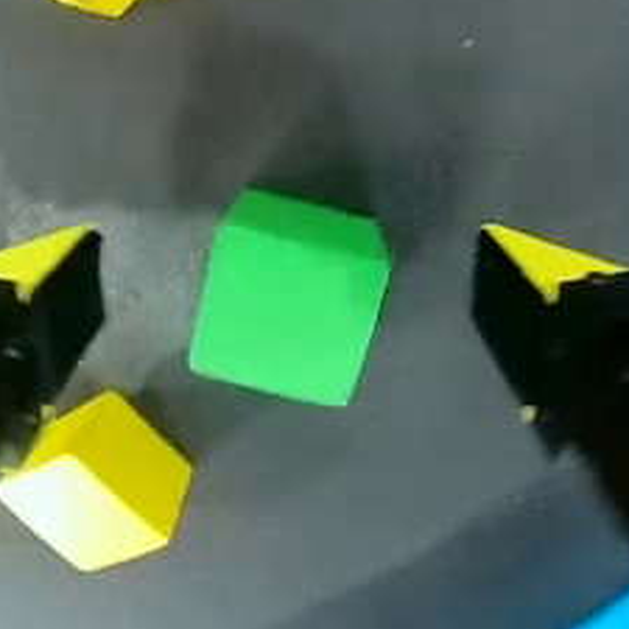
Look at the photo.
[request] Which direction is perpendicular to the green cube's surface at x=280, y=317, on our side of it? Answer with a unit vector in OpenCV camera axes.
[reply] (-0.08, 0.36, -0.93)
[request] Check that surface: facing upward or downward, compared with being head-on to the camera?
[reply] downward
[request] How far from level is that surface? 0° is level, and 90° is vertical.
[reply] 3 degrees
